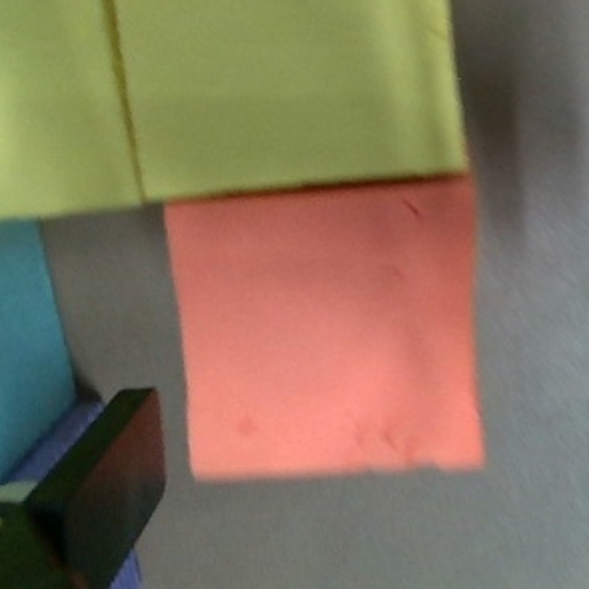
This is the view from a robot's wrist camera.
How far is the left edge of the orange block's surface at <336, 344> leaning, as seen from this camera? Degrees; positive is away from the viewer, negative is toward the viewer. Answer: 8
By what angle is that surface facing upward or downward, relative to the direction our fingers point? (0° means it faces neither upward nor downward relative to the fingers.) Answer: 0°
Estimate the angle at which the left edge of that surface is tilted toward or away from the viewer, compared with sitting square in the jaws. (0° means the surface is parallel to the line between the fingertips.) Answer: 0°
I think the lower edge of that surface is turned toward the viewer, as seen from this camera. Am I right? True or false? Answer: False
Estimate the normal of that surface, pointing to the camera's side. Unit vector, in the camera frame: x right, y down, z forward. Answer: x=-0.17, y=0.34, z=-0.92
